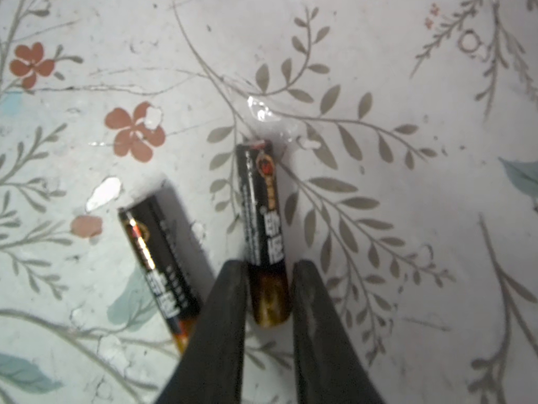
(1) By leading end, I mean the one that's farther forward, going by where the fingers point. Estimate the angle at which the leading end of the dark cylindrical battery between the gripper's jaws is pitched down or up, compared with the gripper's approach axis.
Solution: 64 degrees up
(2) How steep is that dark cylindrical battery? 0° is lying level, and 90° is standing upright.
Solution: 1 degree
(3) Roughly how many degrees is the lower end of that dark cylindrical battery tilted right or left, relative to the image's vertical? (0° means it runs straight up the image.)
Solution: 6 degrees right
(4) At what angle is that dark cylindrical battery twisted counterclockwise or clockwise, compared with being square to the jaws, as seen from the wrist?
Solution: 7 degrees counterclockwise
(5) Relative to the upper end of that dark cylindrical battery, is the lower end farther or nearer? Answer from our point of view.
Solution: Farther
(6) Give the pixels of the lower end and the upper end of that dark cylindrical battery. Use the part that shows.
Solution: 273,326 and 253,141
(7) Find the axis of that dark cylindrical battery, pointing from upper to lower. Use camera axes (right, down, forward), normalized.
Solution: x=0.12, y=0.94, z=0.31
